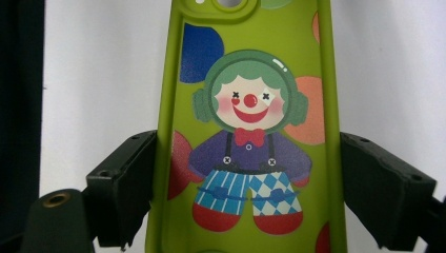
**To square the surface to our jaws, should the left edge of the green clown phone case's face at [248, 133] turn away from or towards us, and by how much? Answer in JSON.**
{"turn": "towards", "degrees": 2}

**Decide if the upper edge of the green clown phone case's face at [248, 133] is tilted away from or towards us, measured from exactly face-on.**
Away

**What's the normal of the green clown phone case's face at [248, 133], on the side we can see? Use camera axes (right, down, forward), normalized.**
x=-0.03, y=-0.20, z=-0.98

